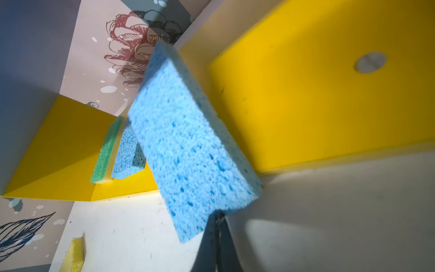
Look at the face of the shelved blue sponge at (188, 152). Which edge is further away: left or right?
the left edge
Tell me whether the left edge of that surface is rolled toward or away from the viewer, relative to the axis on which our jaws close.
away from the viewer
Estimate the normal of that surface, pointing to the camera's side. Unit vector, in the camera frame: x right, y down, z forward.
(-0.56, -0.02, -0.83)
